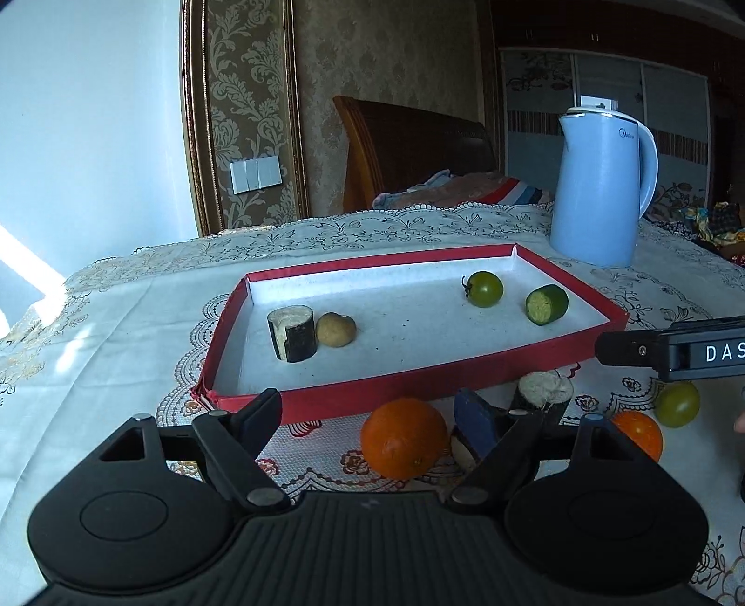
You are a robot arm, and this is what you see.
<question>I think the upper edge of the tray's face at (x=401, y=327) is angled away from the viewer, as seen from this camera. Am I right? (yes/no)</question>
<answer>Yes</answer>
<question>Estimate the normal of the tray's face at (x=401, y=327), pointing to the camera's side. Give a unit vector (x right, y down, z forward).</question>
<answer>[-0.04, -0.88, -0.47]</answer>
